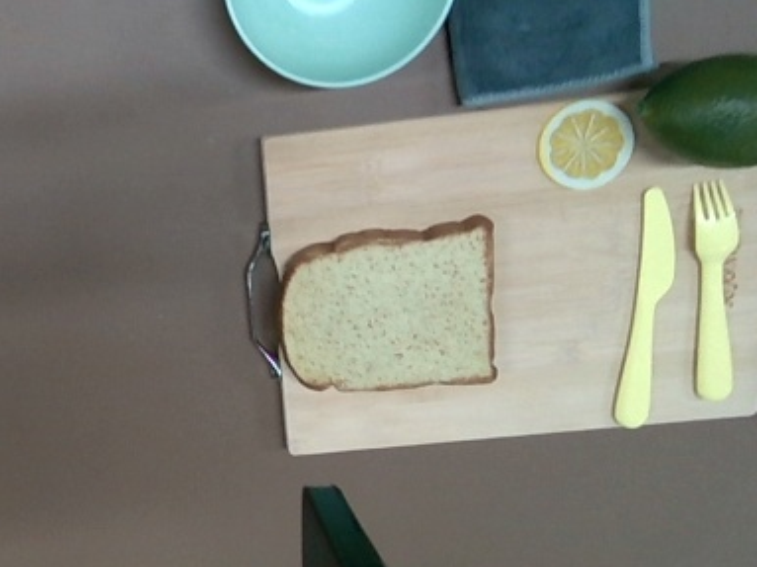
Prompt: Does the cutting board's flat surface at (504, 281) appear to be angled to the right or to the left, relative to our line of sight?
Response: Right

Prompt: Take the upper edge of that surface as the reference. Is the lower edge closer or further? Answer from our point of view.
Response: Further

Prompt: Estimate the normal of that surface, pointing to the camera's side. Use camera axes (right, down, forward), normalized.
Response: x=0.24, y=0.34, z=-0.91

